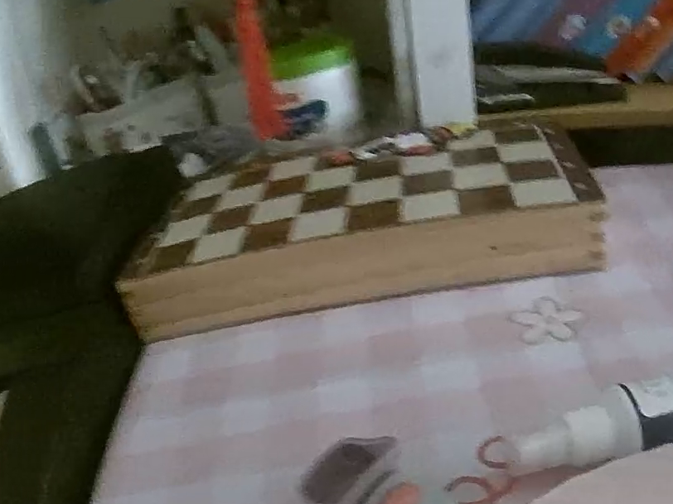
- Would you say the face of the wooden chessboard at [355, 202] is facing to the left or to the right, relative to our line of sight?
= to the left
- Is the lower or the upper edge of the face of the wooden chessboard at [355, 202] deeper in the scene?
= the upper edge
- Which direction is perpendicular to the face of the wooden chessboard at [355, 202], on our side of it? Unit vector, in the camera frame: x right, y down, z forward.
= (-0.22, -0.84, -0.50)
